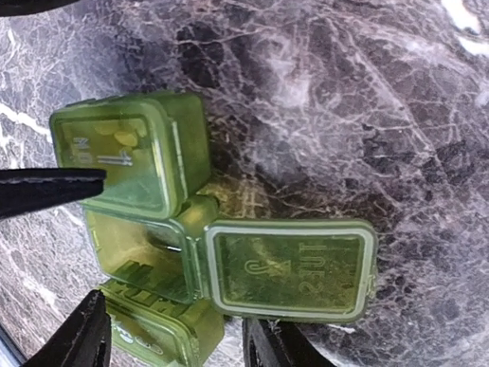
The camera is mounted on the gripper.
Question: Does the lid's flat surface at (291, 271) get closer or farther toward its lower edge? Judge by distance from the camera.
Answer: farther

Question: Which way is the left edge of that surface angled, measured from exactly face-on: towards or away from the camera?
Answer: away

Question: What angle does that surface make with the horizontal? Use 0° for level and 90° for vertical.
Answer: 6°

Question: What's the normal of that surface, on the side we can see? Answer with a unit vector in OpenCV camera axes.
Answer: (-0.26, 0.33, -0.91)

